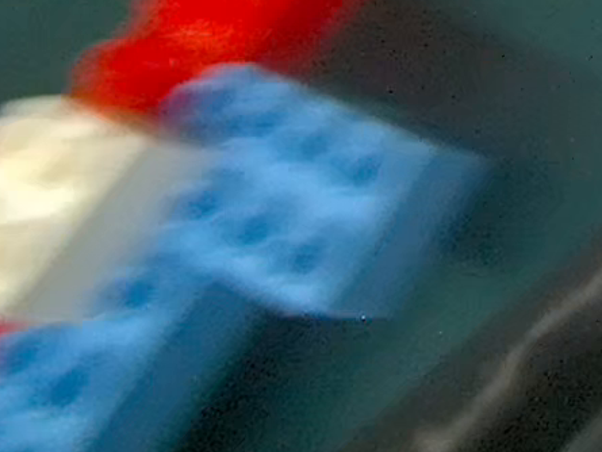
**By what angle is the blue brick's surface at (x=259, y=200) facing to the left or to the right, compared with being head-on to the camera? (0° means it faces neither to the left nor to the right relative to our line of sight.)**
Left by 40 deg

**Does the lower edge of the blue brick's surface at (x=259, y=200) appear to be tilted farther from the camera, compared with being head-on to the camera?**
No

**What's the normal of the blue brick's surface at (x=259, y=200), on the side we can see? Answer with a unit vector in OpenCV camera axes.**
(-0.61, -0.17, -0.77)

